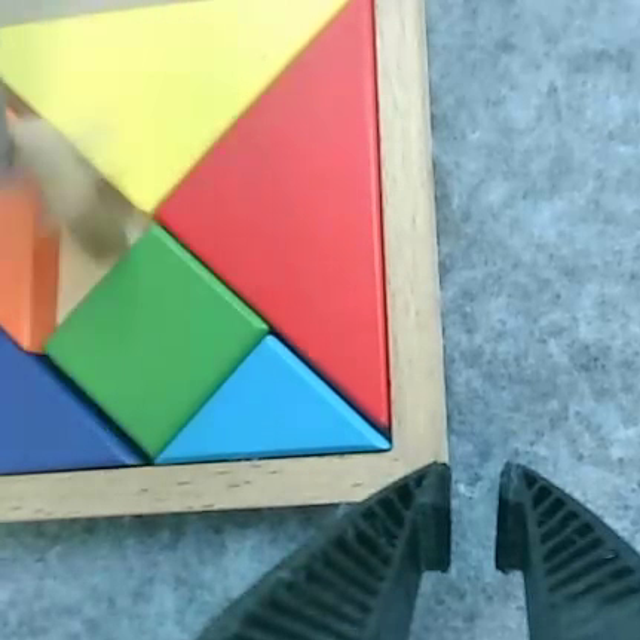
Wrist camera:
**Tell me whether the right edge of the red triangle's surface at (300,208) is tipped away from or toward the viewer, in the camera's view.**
toward the viewer

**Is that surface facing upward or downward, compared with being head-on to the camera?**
upward

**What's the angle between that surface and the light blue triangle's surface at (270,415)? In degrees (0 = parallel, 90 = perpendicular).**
4 degrees

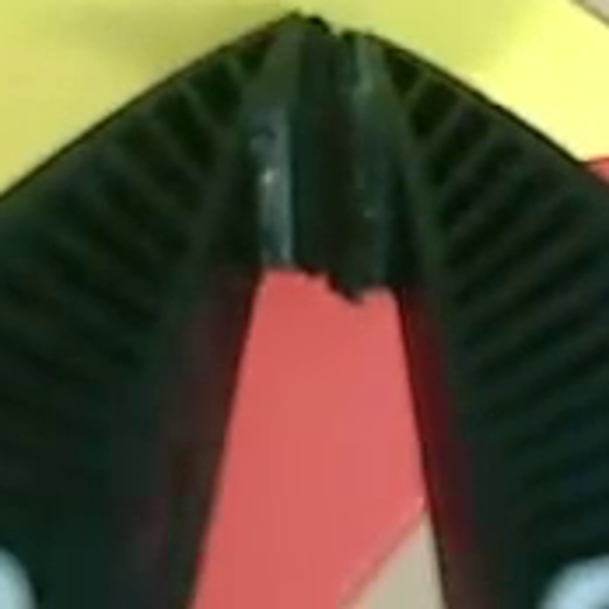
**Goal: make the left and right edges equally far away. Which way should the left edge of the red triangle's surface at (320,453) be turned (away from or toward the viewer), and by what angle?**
turn it 2 degrees toward the viewer

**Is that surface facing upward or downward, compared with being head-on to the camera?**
downward

